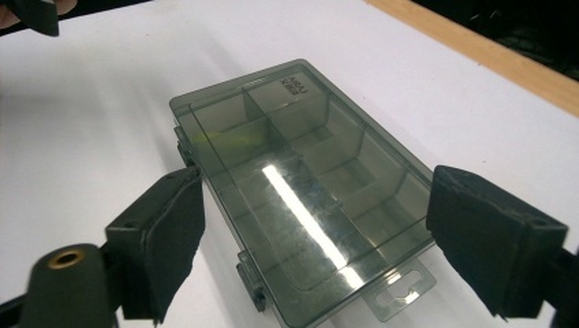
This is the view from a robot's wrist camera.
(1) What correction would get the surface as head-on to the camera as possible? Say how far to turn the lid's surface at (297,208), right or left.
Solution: turn it left by 9°
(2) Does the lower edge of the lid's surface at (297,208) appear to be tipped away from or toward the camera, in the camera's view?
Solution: toward the camera
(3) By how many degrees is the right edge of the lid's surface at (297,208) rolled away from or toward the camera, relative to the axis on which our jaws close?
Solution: away from the camera by 6°
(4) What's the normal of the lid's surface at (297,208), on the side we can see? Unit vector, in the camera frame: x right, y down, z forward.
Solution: (0.11, -0.68, -0.72)
